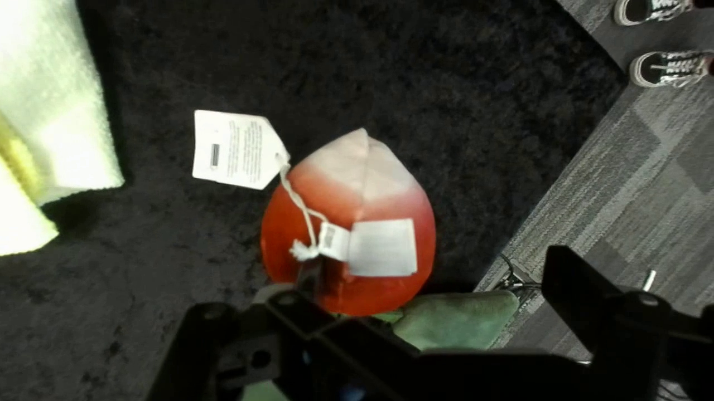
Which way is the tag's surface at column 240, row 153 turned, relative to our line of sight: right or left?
Left

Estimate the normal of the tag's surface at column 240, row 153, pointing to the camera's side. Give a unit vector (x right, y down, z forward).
[-0.42, 0.14, -0.90]

